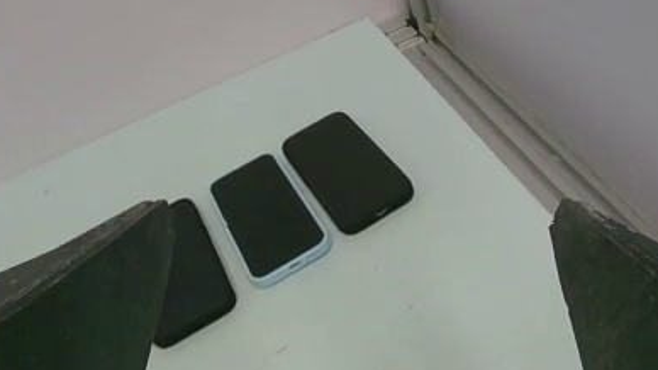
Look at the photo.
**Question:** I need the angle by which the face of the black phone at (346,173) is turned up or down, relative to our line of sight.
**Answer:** 45 degrees up

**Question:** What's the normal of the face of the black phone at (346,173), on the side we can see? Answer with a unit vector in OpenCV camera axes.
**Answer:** x=-0.29, y=-0.67, z=-0.68

